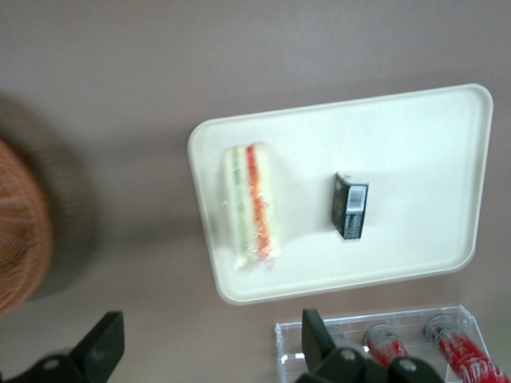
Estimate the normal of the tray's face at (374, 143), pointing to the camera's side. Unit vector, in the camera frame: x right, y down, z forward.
[0.05, 0.30, -0.95]
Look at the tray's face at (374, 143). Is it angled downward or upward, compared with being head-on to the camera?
down
